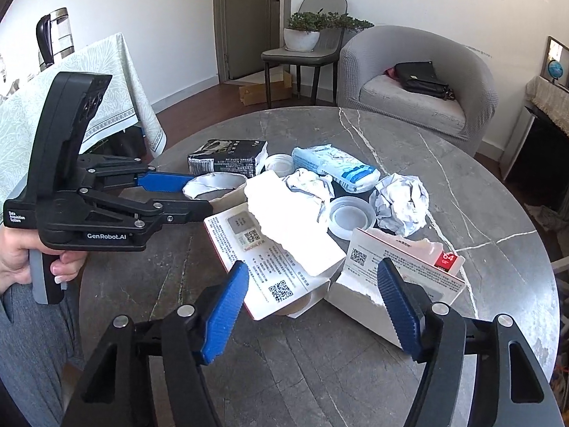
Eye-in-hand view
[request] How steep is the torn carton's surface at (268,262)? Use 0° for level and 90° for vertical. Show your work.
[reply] Normal (right, down, forward): x=0.04, y=-0.60, z=-0.80
Up: x=-0.04, y=-0.67, z=-0.74
Result: 7°
